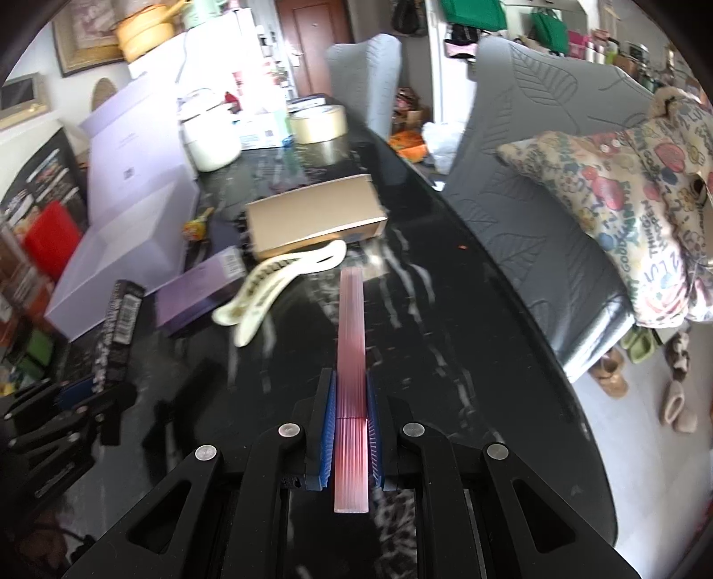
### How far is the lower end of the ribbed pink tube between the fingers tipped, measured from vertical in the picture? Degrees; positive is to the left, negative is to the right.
0

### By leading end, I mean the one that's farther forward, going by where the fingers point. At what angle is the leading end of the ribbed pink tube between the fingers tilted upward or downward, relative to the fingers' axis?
Up by 31°.

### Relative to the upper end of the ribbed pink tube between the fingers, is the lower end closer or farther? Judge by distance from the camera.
Closer.

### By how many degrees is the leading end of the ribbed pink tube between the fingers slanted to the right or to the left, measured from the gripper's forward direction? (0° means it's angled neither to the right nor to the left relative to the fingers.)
0°.

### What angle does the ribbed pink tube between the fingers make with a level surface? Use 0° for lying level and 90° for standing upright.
7°.

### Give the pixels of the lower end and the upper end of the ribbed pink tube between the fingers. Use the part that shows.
(351, 513) and (351, 266)

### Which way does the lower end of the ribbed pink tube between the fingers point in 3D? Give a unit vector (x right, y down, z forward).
(0.01, 0.68, -0.73)

